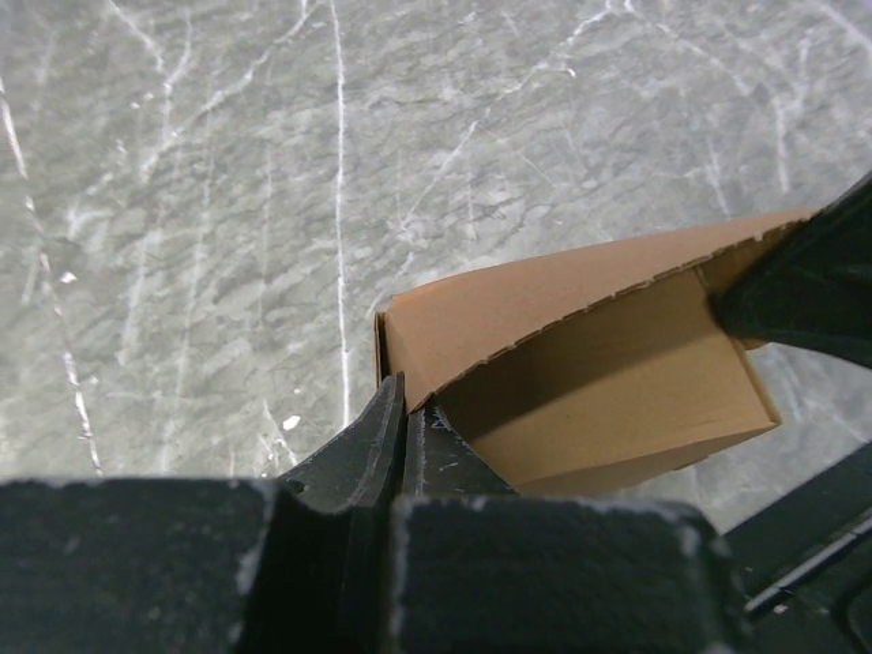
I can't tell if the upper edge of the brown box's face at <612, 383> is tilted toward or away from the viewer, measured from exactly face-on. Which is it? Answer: away
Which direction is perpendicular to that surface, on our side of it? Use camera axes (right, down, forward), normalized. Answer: (0.05, -0.32, -0.95)
